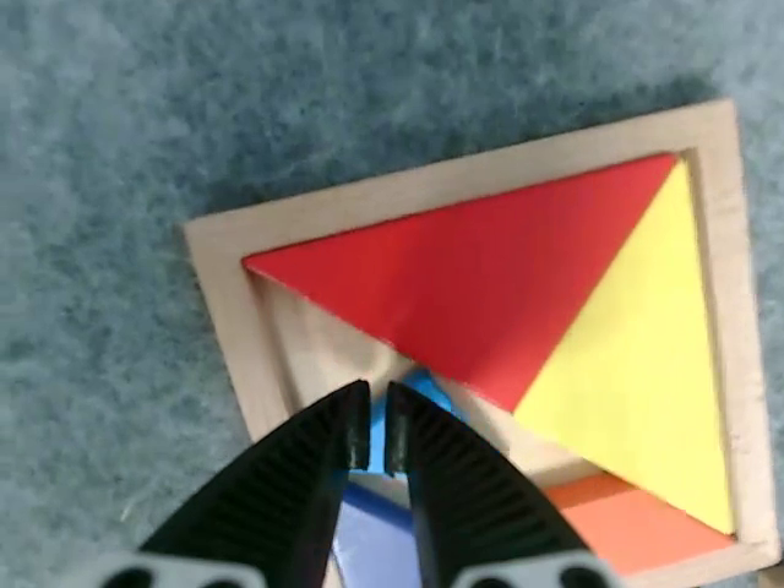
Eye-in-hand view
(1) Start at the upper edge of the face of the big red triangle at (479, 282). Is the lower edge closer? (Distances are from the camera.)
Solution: no
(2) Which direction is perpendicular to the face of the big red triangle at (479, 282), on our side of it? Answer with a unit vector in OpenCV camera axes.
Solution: [0.06, 0.17, -0.98]
